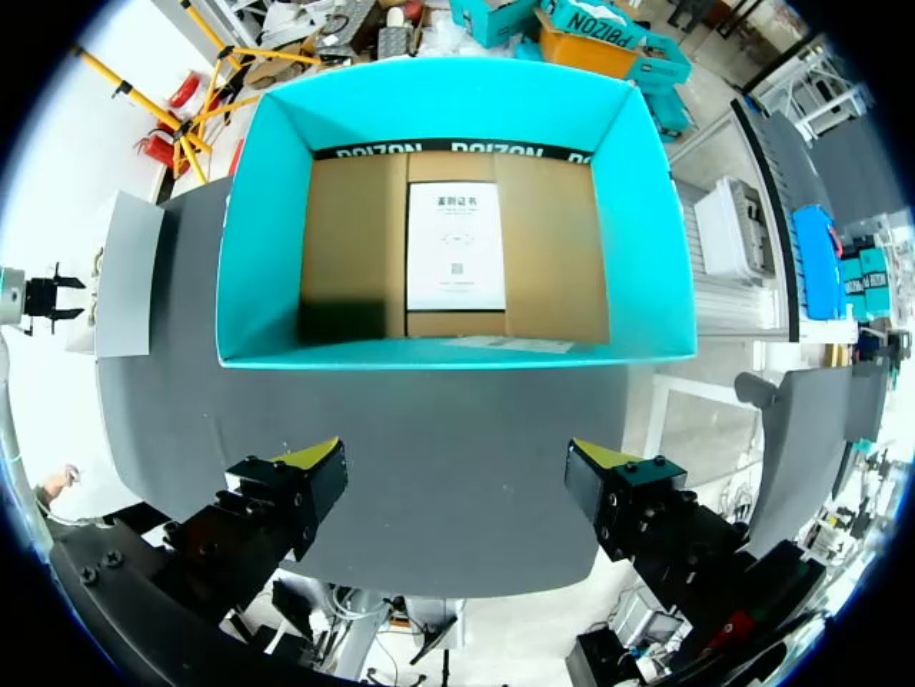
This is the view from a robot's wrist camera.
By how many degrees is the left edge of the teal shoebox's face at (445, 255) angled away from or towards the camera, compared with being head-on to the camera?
2 degrees away from the camera

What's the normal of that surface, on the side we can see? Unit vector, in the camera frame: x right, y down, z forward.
(0.01, 0.03, -1.00)

